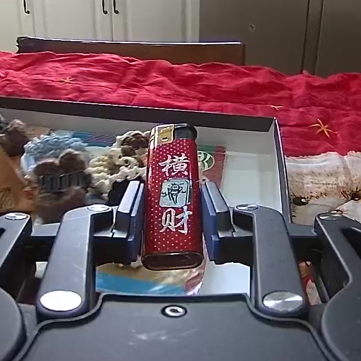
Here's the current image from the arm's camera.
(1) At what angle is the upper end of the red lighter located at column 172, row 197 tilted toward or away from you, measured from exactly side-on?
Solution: Away from me by 42°
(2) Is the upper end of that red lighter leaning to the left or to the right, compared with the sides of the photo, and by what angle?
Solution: To the right by 1°
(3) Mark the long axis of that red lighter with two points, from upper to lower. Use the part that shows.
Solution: column 173, row 124 and column 171, row 270
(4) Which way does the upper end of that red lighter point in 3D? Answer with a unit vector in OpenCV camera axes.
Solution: x=0.00, y=-0.73, z=0.68
